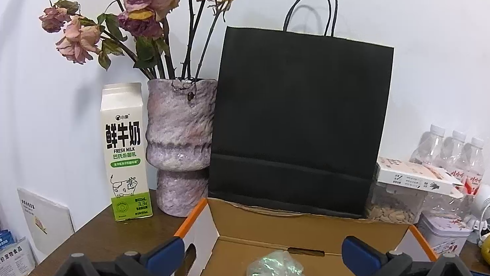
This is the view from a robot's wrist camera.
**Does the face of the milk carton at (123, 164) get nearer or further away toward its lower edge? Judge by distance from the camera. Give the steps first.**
Normal (right, down, forward): x=0.43, y=0.22, z=-0.87
Result: further away

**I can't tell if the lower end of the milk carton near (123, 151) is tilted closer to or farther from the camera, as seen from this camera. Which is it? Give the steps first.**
Ends: lower (131, 219); upper (122, 83)
Axis, upper to lower (right, down, forward): x=-0.07, y=0.98, z=0.18
Result: farther

